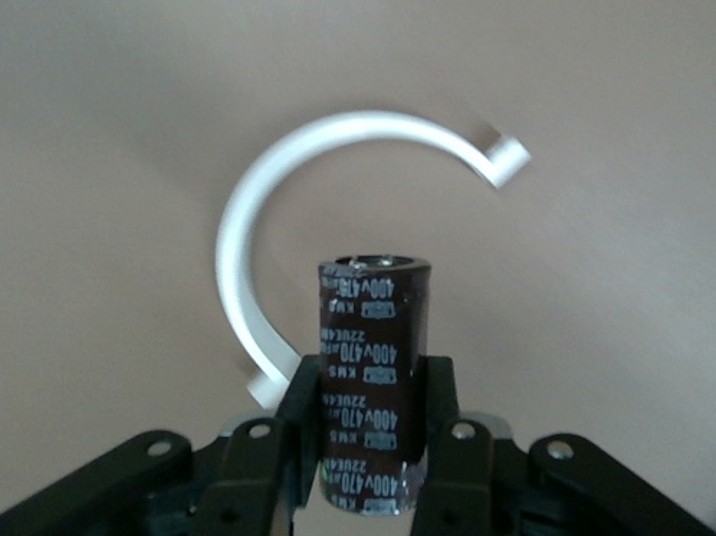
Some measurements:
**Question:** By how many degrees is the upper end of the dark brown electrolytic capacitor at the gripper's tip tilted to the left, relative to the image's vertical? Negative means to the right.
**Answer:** -2

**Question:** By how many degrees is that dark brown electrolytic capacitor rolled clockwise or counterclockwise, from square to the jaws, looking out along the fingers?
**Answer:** CW by 3°

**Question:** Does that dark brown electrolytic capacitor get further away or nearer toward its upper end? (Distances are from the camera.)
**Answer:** nearer

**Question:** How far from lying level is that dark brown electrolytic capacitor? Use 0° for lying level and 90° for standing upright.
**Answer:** 9°

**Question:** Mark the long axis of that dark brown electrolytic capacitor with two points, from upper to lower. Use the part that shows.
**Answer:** (376, 254) and (368, 515)

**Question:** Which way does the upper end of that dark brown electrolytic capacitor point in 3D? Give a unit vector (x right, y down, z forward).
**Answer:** [0.03, -0.99, -0.16]

